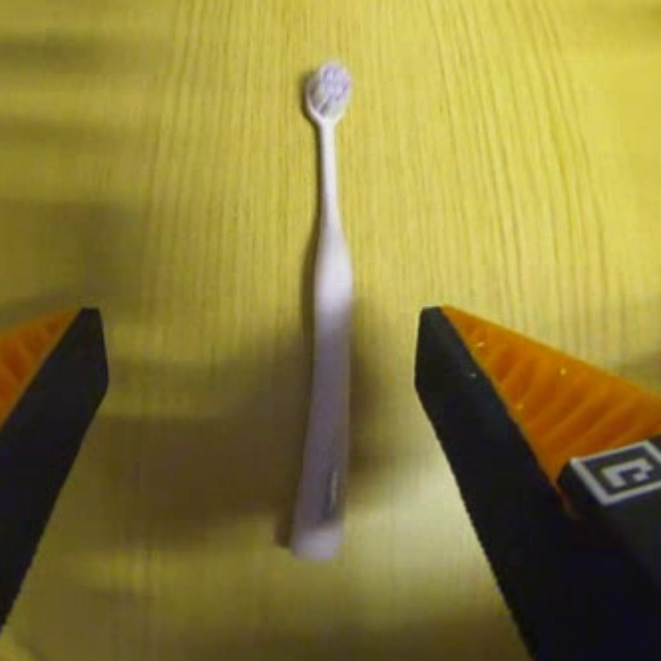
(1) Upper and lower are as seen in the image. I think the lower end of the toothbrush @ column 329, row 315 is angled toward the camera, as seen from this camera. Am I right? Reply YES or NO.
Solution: YES
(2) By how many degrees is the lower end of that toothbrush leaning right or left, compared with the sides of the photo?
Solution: 1° left.
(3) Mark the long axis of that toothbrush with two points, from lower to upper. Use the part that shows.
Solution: column 321, row 560 and column 327, row 62
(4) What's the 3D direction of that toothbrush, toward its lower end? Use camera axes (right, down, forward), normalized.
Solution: x=0.00, y=0.99, z=-0.15
